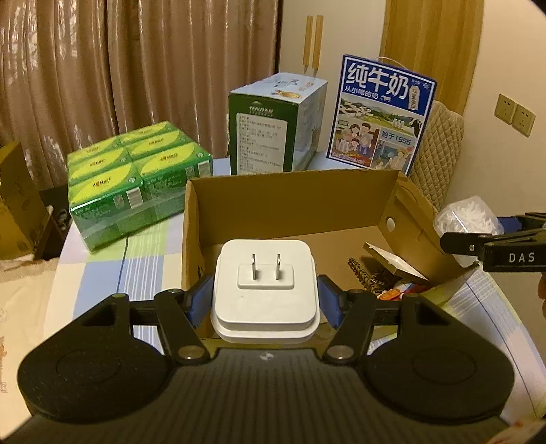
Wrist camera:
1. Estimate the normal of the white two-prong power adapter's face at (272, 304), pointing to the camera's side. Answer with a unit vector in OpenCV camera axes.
x=0.02, y=-0.71, z=-0.71
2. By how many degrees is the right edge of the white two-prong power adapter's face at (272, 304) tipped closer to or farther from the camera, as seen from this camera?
1 deg farther.
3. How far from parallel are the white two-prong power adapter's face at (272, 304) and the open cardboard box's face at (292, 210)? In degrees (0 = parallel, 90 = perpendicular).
89 deg.
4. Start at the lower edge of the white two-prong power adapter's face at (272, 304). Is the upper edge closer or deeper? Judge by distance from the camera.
Deeper.
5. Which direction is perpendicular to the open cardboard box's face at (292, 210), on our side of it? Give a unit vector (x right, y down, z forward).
x=0.22, y=0.68, z=-0.70
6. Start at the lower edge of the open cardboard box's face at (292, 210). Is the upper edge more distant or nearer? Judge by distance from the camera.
Nearer.
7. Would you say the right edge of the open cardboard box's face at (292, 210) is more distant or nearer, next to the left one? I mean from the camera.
More distant.
